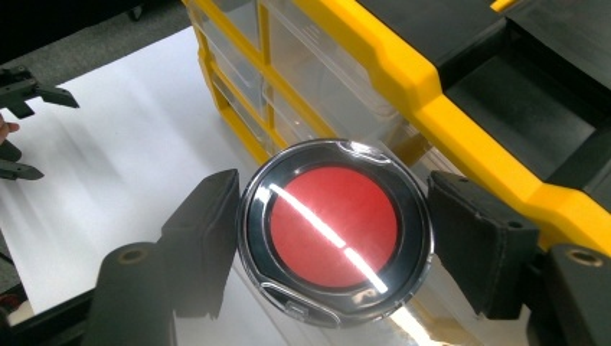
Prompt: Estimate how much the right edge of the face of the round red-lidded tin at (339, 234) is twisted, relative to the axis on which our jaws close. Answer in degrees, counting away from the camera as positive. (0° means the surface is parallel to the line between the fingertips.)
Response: -1

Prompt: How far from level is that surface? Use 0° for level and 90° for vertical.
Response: 12 degrees.

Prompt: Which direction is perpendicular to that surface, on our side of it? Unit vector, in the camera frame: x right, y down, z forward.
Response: (-0.01, -0.21, -0.98)

